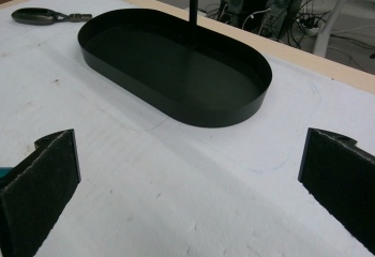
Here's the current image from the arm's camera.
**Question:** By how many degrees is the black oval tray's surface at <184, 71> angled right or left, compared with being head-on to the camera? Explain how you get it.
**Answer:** Normal (right, down, forward): [0.05, -0.63, -0.78]
Result: Right by 3°

